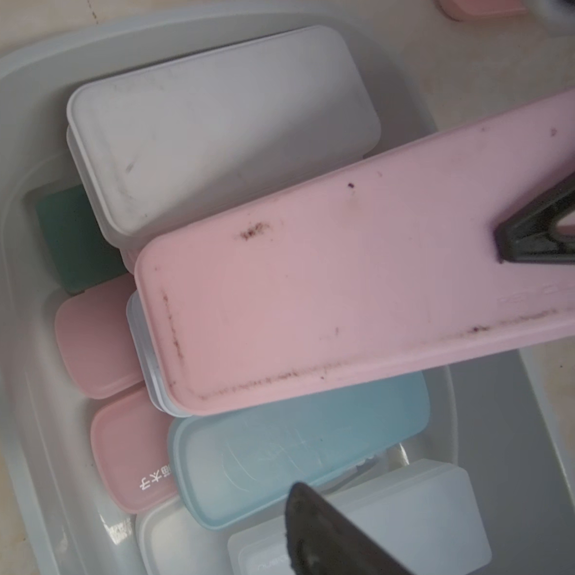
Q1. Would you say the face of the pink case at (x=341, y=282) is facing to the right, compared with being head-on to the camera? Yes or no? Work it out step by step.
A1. Normal (right, down, forward): [0.27, -0.09, -0.96]
Result: Yes.

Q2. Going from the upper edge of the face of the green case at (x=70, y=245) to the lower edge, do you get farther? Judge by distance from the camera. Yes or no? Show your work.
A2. Normal (right, down, forward): [0.55, -0.08, -0.83]
Result: No.

